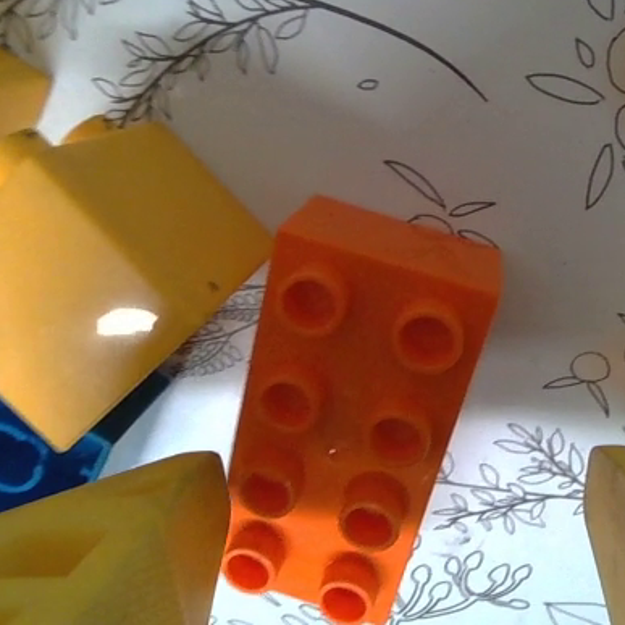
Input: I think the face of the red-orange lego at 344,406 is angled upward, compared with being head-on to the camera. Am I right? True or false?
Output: False.
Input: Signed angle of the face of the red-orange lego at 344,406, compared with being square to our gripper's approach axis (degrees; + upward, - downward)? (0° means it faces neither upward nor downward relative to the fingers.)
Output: 5
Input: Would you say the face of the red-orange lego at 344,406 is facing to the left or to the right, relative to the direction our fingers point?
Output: Left.
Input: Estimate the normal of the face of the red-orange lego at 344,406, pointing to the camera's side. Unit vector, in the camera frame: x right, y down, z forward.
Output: [-0.25, 0.44, -0.86]
